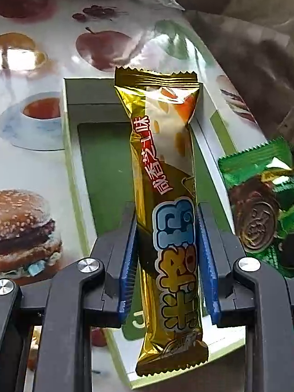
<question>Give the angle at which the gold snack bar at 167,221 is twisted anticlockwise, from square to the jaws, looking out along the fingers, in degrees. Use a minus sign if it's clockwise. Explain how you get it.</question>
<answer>Ends: upper 157,65; lower 177,374
Axis, lower to upper (right, down, forward): x=-0.06, y=-1.00, z=-0.03
Fingers: x=0.05, y=-0.45, z=0.89
Result: 4</answer>
